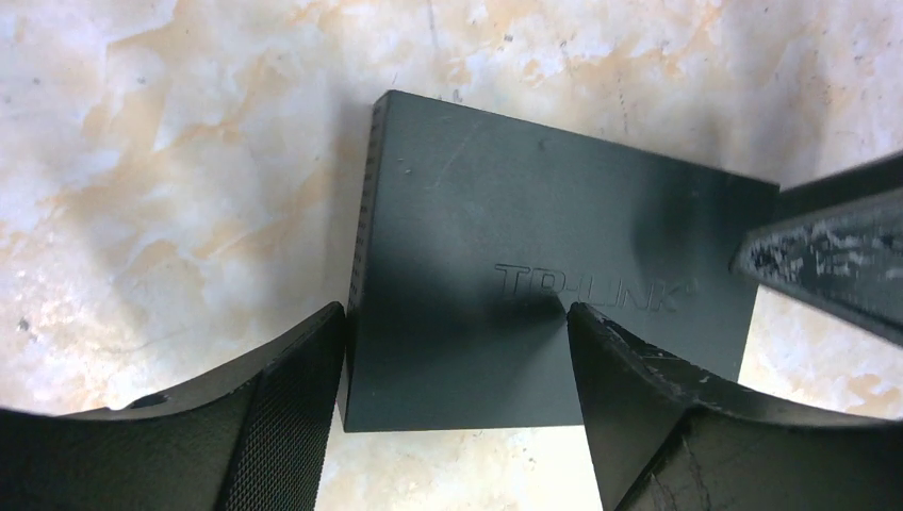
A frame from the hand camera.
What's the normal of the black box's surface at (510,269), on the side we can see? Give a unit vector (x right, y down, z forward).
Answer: x=0.33, y=0.13, z=-0.93
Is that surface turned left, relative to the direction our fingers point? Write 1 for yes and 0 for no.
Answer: 0
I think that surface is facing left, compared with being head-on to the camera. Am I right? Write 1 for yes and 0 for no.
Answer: 0
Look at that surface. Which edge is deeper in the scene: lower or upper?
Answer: lower
